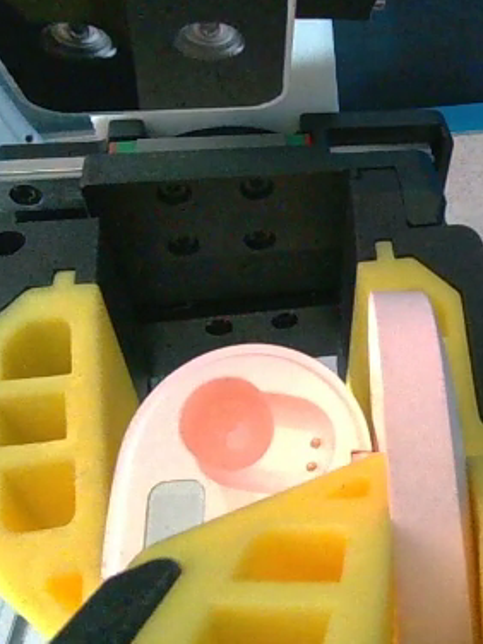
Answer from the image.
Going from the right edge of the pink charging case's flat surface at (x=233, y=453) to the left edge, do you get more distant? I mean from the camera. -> Yep.
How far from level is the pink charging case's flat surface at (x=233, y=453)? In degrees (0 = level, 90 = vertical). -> 23°.
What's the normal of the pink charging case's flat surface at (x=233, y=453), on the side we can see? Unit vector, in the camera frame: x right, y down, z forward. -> [-0.19, -0.30, -0.94]
